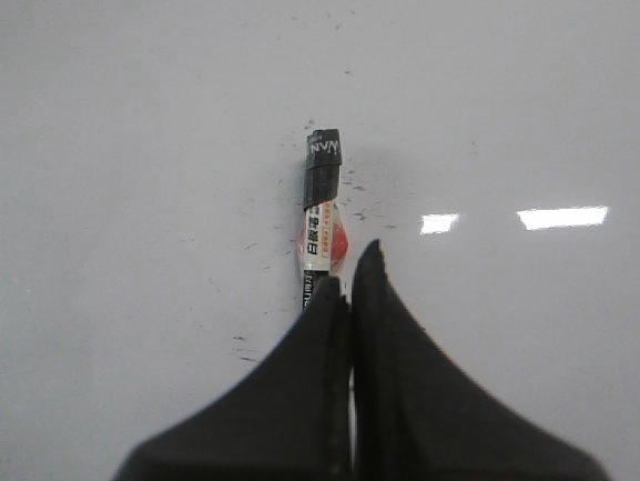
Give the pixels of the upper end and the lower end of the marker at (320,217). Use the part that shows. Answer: (327,128) and (312,307)
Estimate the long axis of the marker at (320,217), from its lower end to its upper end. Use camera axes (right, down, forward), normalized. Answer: x=0.08, y=-1.00, z=-0.03
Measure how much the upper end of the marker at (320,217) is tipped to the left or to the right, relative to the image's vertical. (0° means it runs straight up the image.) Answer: Right by 5 degrees.
